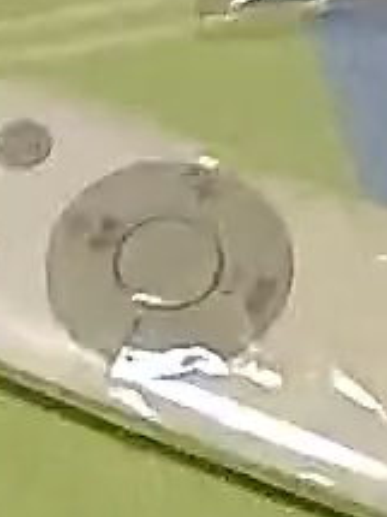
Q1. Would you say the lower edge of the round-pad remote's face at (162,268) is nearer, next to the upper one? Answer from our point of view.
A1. Yes

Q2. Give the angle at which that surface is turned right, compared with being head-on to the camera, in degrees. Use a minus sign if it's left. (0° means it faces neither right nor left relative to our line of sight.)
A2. -4

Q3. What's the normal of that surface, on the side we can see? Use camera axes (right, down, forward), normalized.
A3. [-0.04, -0.46, -0.89]

